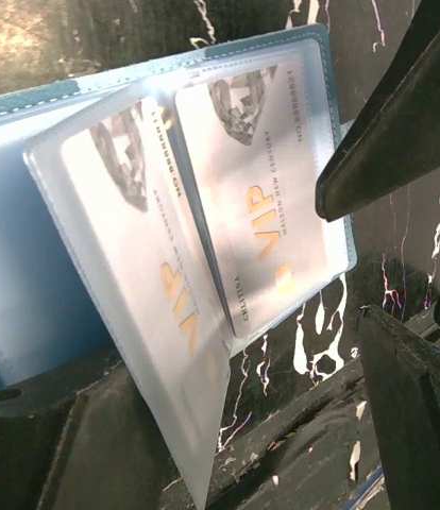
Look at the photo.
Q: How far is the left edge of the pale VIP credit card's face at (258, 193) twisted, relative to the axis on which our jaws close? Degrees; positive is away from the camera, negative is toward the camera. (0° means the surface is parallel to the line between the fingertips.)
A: -45
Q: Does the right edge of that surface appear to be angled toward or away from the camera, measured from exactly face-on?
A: Away
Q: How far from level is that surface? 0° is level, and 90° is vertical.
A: 2 deg
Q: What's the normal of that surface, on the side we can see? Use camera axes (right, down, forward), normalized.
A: (0.62, 0.19, -0.76)
